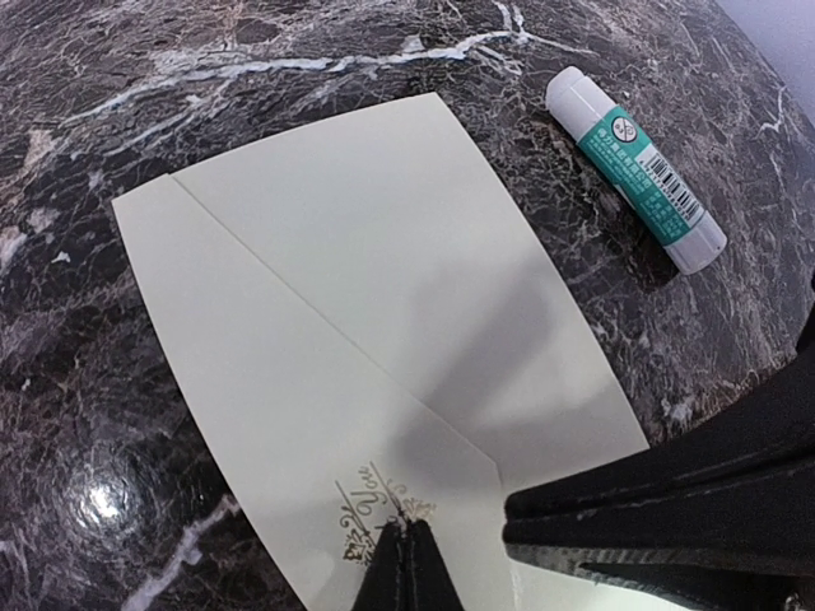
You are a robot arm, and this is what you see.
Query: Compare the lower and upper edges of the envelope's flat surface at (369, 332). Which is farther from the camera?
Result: The upper edge
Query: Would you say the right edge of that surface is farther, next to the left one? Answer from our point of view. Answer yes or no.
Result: Yes
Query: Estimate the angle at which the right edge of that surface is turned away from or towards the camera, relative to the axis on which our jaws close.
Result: Away from the camera by 15 degrees
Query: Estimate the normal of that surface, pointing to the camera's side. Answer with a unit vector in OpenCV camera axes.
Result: (0.26, -0.29, -0.92)
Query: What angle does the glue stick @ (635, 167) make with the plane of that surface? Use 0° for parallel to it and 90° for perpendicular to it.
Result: 0 degrees
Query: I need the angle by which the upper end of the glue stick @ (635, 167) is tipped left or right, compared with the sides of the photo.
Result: Left by 40 degrees
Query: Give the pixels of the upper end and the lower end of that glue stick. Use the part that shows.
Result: (553, 78) and (708, 264)
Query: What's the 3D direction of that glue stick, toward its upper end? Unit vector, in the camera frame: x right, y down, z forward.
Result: (-0.65, -0.76, 0.05)
